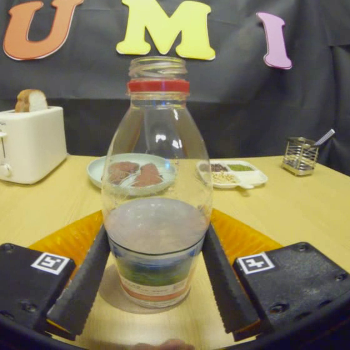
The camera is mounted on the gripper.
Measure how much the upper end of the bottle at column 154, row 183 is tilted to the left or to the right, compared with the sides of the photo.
Right by 1°.
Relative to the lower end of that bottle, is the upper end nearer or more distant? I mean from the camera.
Nearer.
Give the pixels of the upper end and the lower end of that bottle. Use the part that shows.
column 156, row 56 and column 153, row 307
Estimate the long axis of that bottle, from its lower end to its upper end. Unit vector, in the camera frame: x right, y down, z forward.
x=0.02, y=-0.97, z=-0.22
